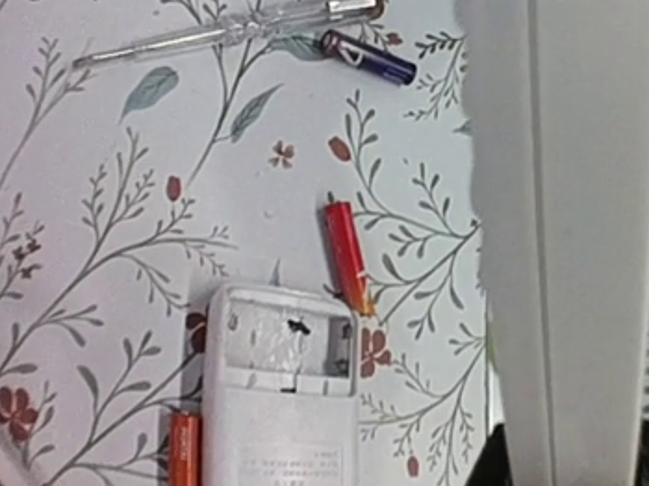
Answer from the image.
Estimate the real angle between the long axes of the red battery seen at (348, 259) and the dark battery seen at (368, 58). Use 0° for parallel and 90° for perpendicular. 70 degrees
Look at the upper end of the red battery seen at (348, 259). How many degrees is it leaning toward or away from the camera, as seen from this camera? away by 3 degrees
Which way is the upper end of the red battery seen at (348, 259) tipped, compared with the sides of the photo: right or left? left
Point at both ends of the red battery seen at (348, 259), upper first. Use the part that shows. (335, 200) and (361, 318)
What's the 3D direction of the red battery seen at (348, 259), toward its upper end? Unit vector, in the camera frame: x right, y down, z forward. (-0.20, -0.98, 0.08)
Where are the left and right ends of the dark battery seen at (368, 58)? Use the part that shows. (321, 38) and (414, 78)
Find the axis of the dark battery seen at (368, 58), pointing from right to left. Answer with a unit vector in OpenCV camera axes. (-0.89, -0.21, -0.40)
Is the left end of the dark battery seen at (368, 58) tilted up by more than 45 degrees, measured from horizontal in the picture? no
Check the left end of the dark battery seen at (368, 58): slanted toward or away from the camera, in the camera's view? toward
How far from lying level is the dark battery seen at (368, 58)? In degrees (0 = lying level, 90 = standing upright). 0 degrees
